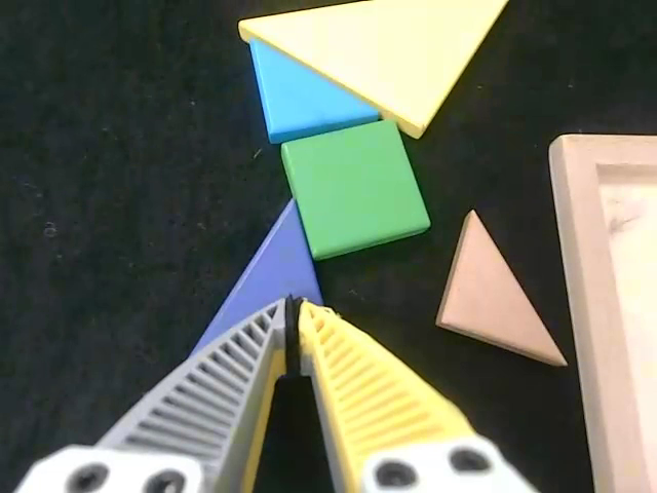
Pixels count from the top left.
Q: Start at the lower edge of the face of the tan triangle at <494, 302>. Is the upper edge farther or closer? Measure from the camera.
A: farther
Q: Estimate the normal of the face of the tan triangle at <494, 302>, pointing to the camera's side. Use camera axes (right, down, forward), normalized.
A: x=0.04, y=-0.30, z=-0.95
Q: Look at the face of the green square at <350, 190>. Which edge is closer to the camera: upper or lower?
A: lower
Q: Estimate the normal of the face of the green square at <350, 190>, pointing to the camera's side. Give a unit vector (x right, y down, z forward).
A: x=0.08, y=-0.25, z=-0.96
